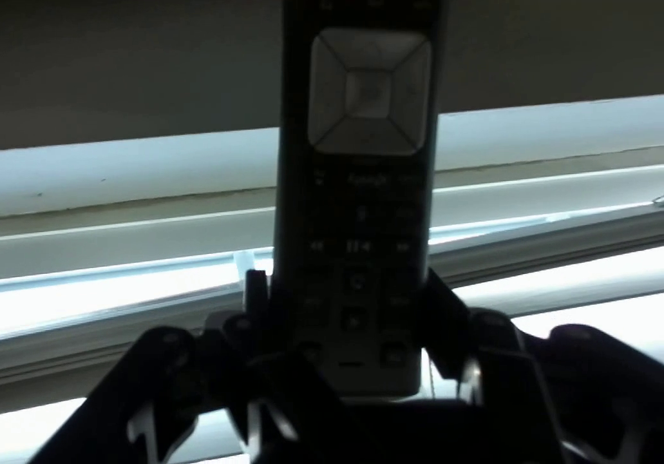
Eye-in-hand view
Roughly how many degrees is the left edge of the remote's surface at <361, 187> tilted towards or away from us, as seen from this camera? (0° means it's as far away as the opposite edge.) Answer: towards by 14 degrees
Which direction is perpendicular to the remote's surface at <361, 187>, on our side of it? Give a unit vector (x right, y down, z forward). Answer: x=0.18, y=0.14, z=-0.97
